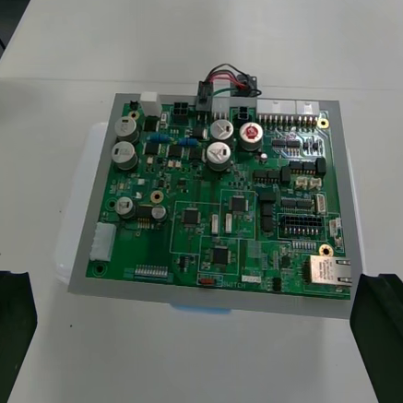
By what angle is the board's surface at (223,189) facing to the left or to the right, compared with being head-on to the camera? 1° left.
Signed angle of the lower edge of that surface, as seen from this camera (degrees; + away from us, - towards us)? -20
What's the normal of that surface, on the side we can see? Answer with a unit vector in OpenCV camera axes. [-0.06, -0.31, -0.95]
